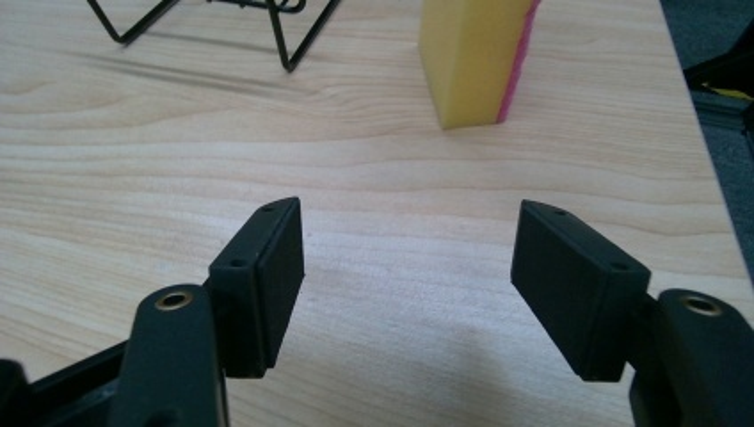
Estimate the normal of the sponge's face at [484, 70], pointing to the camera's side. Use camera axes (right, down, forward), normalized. (0.08, 0.83, -0.56)
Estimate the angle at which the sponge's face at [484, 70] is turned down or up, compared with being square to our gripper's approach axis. down by 38°
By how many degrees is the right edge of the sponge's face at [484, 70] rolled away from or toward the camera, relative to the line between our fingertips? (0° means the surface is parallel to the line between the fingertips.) away from the camera by 5°
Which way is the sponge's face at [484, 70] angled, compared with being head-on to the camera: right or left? right
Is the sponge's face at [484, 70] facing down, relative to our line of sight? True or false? true
